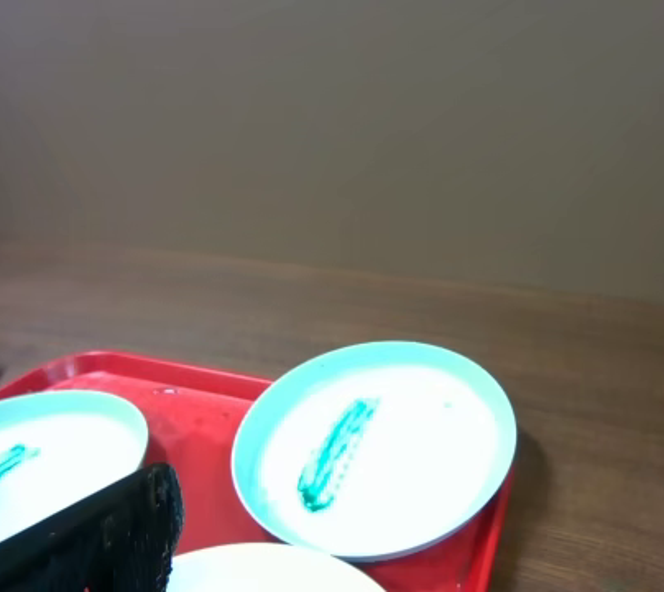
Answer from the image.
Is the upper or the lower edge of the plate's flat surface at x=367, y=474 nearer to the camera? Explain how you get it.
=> Normal (right, down, forward): [-0.13, -0.84, -0.52]
Result: the lower edge
